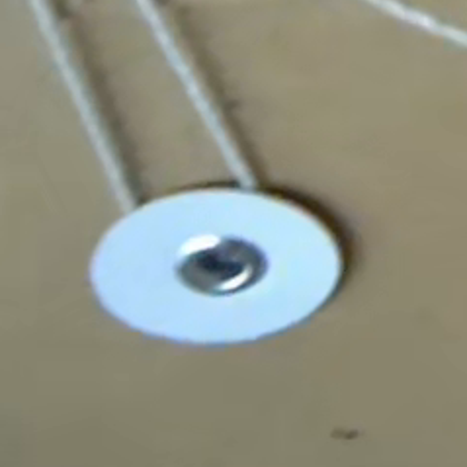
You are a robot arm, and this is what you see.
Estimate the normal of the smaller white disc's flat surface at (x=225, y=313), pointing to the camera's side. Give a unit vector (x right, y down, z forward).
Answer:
[-0.21, 0.79, -0.58]
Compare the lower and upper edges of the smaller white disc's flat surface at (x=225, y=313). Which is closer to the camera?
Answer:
The upper edge
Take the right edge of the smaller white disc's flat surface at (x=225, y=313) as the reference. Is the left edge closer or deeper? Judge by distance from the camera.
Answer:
Deeper
